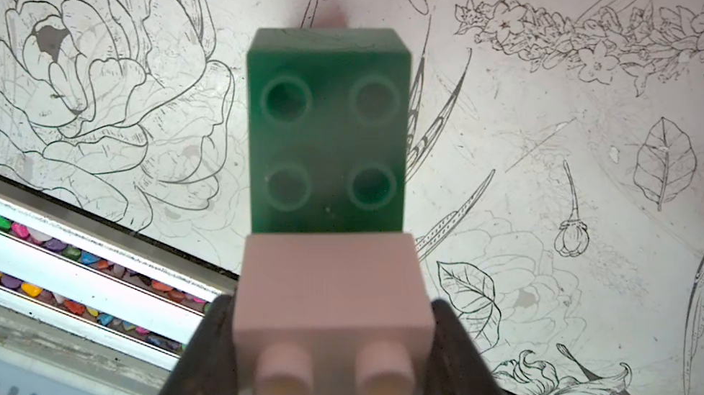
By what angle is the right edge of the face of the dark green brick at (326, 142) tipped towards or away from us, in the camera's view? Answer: 3 degrees away.
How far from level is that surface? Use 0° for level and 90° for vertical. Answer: 5 degrees.
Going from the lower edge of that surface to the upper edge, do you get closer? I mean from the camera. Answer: Yes.
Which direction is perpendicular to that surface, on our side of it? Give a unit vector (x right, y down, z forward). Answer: [0.10, 0.44, -0.89]
